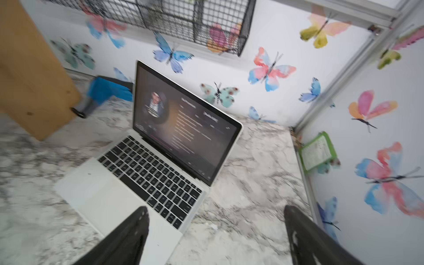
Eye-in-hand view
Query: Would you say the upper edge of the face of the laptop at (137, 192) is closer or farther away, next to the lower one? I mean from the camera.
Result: farther away
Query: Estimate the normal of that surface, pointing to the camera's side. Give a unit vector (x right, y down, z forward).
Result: x=0.19, y=-0.62, z=-0.76
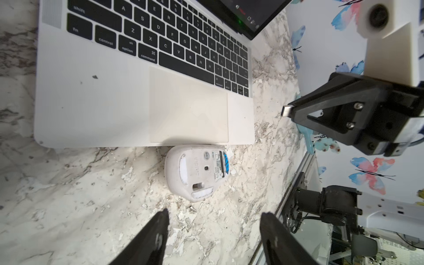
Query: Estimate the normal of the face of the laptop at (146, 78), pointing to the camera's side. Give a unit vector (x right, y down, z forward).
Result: x=0.67, y=-0.06, z=-0.74
